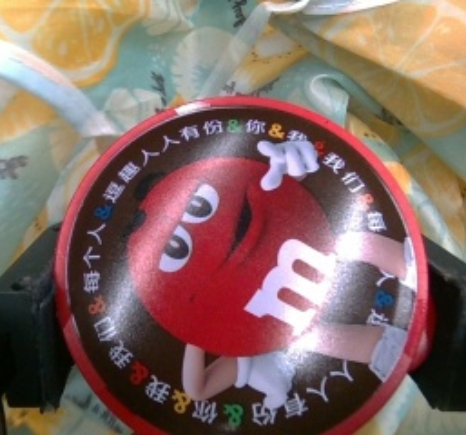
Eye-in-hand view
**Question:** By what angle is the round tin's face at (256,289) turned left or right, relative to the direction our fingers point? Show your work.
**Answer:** Normal (right, down, forward): (0.05, -0.27, -0.96)
Fingers: (-0.10, -0.30, 0.95)
Result: left by 3 degrees

